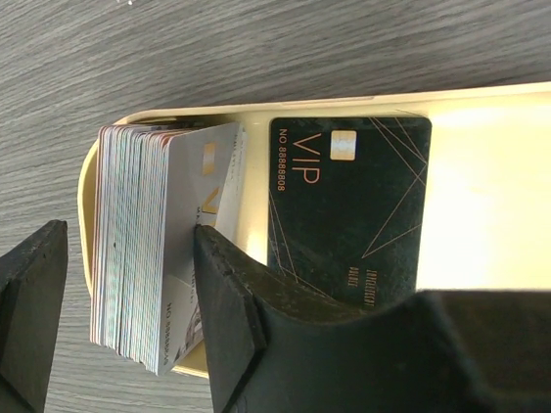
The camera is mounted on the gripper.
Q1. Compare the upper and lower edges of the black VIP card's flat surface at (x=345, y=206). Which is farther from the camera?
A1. the lower edge

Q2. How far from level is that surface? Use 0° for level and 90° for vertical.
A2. 1 degree

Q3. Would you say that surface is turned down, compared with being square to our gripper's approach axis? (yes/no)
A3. no

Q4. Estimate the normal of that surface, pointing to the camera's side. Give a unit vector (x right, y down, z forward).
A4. (-0.17, 0.25, -0.95)

